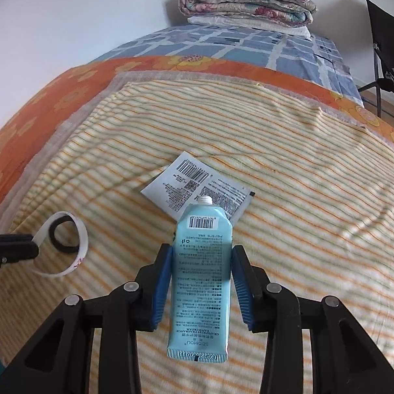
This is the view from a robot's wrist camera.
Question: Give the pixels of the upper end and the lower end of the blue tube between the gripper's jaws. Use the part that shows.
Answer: 204,195 and 198,363

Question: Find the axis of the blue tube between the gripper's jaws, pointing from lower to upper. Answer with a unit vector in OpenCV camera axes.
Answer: (0.04, -0.91, 0.41)

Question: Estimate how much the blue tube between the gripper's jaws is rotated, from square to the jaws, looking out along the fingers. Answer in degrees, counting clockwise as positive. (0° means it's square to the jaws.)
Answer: 3

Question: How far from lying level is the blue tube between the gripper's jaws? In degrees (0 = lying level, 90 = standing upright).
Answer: 6°

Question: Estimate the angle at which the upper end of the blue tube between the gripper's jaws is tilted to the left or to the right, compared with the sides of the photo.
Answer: right by 2°

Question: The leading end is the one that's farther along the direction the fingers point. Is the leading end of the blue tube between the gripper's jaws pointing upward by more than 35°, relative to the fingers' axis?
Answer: yes

